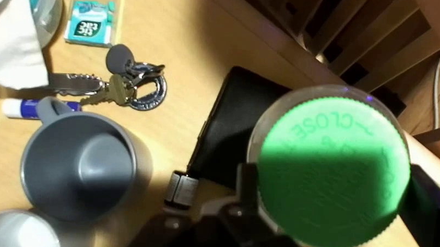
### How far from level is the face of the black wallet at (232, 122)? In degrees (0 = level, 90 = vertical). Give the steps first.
Normal (right, down, forward): x=-0.09, y=-0.09, z=-0.99
Up: x=-0.04, y=-0.11, z=-0.99
Result: 3°

